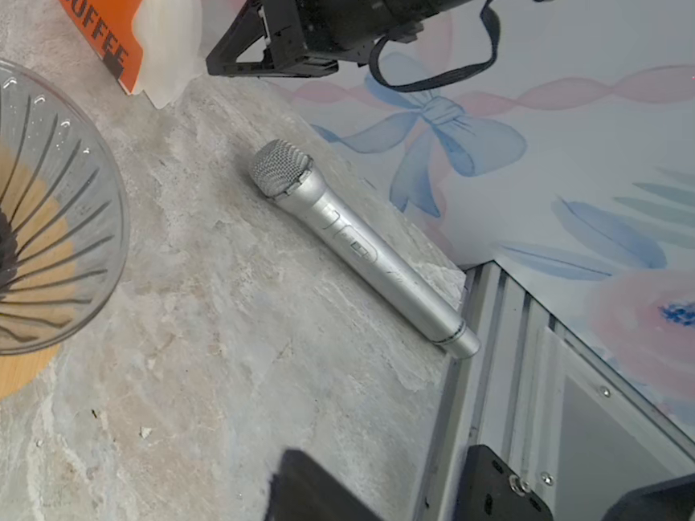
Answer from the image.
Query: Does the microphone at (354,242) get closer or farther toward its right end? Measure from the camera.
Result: Farther.
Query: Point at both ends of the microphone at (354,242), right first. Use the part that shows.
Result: (472,354) and (259,150)
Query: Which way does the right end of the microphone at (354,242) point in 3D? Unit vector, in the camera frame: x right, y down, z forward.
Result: x=0.61, y=0.64, z=0.47
